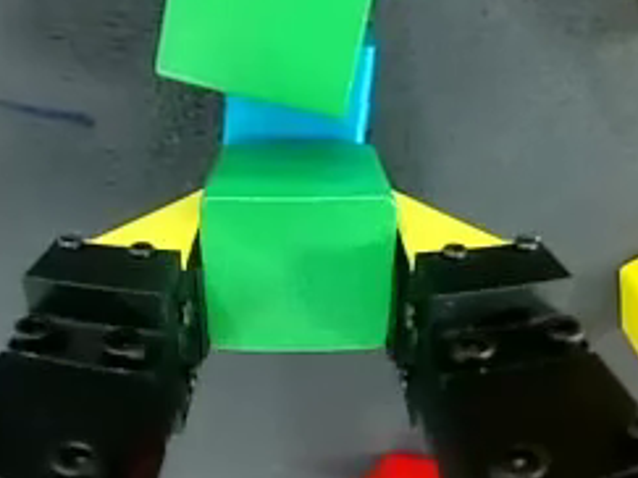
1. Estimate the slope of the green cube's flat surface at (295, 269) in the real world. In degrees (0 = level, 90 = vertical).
8 deg
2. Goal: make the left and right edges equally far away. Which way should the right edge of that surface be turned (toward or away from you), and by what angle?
turn it 3 deg away from me
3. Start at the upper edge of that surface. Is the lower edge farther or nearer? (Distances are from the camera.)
farther
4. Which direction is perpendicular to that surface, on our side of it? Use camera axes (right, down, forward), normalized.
x=0.00, y=0.38, z=-0.92
